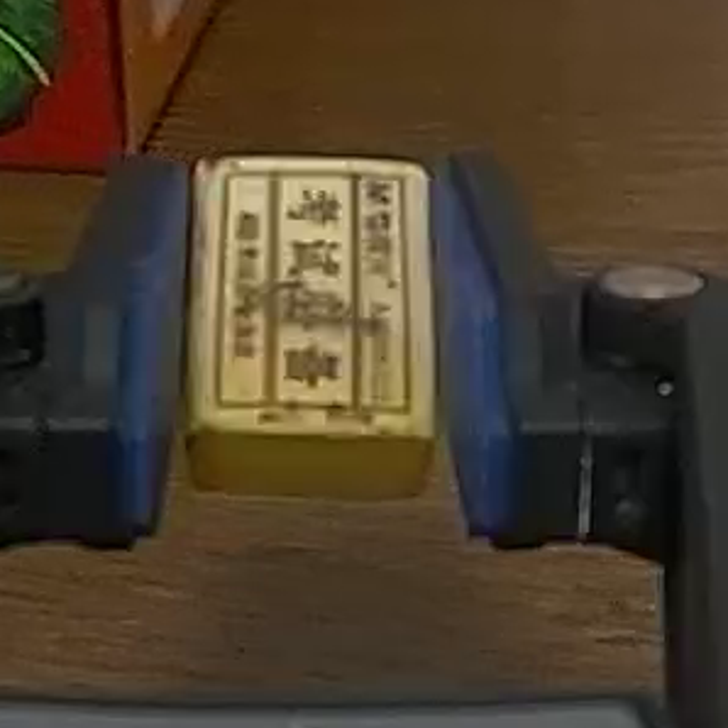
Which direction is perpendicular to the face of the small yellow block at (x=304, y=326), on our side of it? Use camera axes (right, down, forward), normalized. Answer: x=0.01, y=-0.64, z=-0.77
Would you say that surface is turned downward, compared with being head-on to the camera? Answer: No
